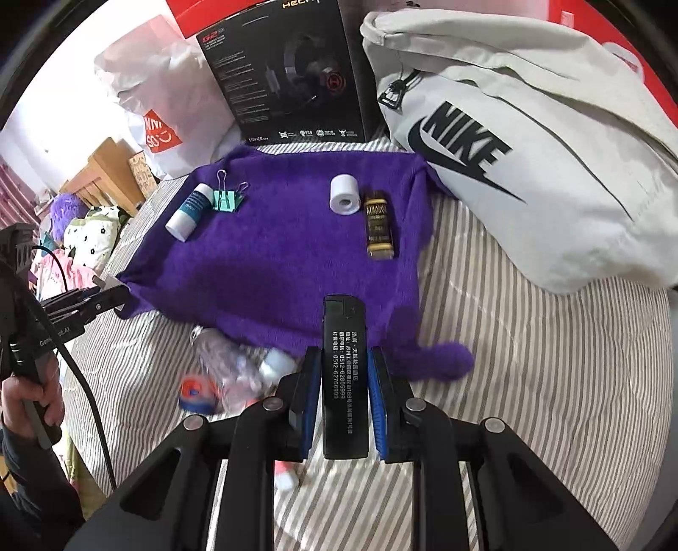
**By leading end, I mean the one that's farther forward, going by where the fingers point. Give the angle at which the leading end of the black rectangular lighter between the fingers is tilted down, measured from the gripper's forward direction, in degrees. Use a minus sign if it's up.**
-54

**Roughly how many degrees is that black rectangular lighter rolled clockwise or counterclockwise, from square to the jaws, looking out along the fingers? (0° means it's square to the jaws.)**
2° counterclockwise

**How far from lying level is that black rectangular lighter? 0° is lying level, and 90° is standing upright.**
7°

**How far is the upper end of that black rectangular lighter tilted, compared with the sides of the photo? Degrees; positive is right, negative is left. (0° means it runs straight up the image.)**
-2

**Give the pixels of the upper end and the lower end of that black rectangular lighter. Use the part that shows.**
column 343, row 294 and column 348, row 459

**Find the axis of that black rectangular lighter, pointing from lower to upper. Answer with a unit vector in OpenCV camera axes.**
[-0.02, -0.91, 0.41]

